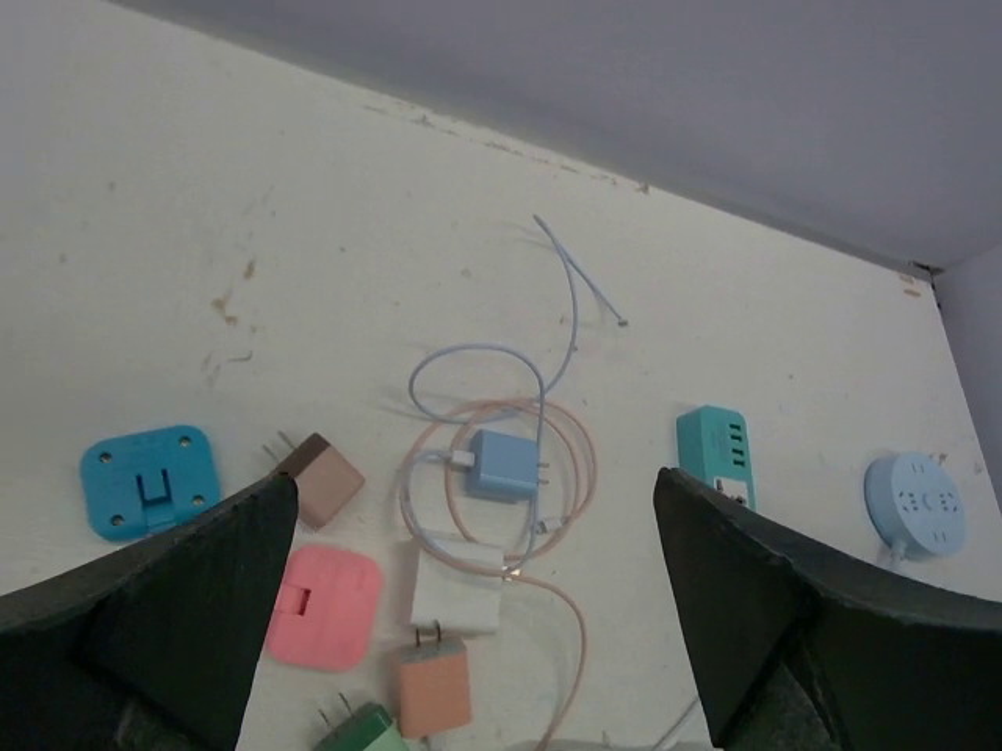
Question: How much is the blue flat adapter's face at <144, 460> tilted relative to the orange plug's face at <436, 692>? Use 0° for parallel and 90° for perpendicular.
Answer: 10°

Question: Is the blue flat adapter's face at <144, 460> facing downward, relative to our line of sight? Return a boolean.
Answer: false

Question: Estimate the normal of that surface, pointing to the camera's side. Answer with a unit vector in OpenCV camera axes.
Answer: x=0.39, y=-0.35, z=-0.85

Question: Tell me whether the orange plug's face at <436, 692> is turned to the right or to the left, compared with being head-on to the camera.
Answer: right

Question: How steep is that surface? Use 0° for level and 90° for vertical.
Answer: 11°

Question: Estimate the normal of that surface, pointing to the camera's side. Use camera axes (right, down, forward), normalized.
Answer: x=0.41, y=-0.18, z=-0.89

